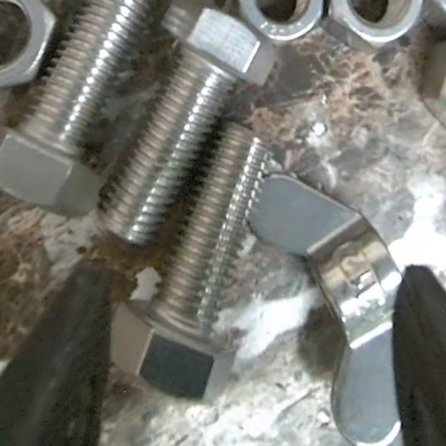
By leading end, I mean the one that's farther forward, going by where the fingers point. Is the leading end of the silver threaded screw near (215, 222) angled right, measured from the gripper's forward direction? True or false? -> True
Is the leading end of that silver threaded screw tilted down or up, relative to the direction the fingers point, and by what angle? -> Up by 38 degrees
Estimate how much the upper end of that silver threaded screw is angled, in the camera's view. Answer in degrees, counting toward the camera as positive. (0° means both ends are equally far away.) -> -3
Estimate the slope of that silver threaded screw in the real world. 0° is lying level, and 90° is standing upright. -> 10 degrees
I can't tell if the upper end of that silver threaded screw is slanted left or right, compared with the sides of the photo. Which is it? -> Right
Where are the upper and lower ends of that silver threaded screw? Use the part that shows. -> (250, 129) and (176, 325)
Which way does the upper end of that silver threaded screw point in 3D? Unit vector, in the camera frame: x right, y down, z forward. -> x=0.39, y=-0.92, z=0.05
